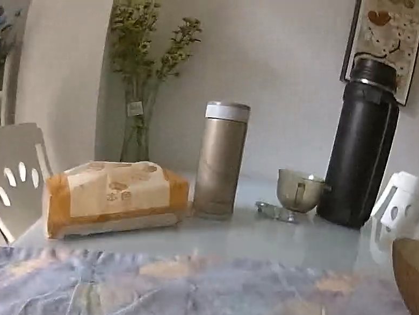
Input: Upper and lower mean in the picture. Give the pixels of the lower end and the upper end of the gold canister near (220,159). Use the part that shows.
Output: (208,217) and (232,102)
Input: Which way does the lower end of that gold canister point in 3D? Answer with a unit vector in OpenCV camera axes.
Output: (-0.17, 0.98, 0.09)
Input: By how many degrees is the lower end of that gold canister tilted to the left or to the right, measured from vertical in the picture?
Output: to the left by 12°
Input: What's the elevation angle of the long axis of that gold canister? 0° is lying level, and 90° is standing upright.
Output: 88°
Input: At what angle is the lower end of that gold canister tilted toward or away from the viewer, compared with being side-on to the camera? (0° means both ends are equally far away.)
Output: away from the viewer by 5°
